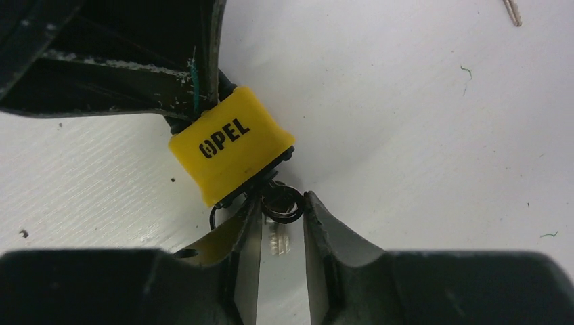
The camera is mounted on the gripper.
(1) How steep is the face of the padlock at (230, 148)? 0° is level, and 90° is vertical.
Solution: 11°
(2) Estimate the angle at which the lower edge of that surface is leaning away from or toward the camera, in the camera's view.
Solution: 6° toward
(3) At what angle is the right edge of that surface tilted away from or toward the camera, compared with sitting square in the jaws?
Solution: 6° away
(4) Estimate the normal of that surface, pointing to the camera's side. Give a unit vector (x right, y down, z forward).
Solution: (0.11, -0.06, -0.99)
